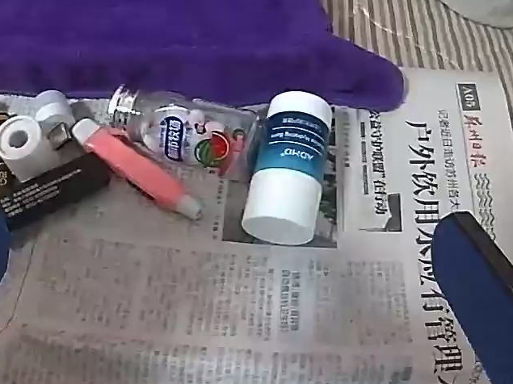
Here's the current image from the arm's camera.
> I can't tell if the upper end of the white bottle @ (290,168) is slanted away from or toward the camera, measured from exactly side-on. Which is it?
away
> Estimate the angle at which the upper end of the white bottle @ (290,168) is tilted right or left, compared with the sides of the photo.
10 degrees right
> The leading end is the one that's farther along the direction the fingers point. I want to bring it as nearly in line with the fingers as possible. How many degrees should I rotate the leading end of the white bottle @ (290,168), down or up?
turn it 40 degrees down
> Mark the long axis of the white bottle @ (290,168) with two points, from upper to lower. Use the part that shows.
(303,92) and (275,243)
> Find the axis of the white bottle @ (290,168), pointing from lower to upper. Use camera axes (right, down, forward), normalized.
(0.20, -0.91, 0.36)
